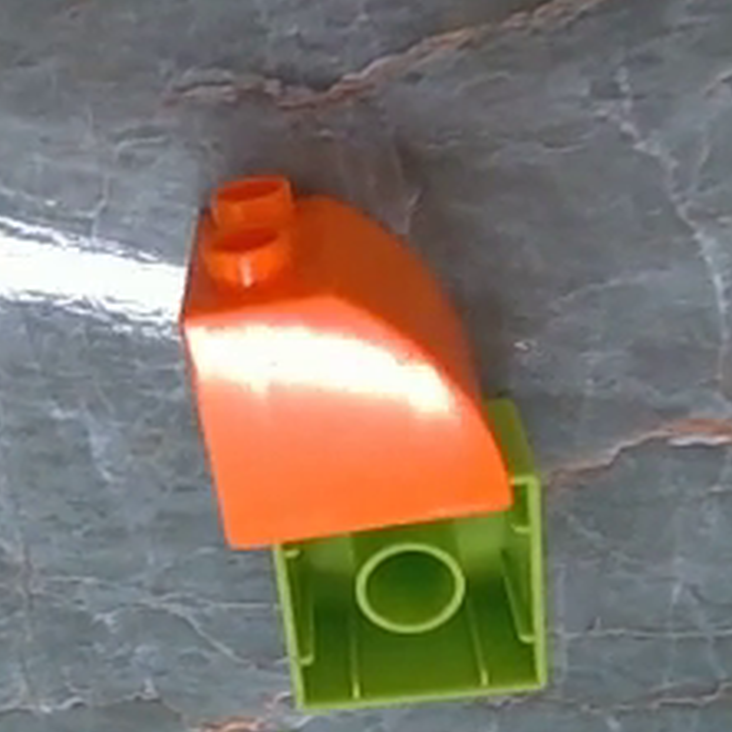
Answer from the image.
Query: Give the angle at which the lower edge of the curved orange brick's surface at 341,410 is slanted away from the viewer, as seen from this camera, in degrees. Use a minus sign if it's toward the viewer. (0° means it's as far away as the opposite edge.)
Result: 27
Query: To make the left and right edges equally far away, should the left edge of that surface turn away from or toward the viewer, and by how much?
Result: Turn it 1° away from the viewer
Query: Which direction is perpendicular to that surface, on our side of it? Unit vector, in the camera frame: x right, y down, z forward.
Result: (0.03, 0.43, -0.90)
